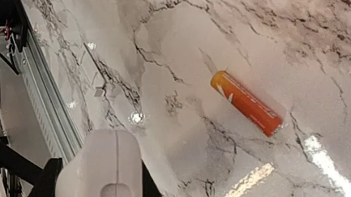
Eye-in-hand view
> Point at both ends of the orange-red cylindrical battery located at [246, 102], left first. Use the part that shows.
[213, 76] and [278, 129]
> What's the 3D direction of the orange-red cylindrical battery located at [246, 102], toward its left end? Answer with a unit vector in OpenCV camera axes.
[-0.64, -0.62, 0.46]
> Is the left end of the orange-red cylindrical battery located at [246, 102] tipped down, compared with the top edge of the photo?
No
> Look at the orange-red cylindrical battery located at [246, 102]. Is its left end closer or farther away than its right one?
Farther away
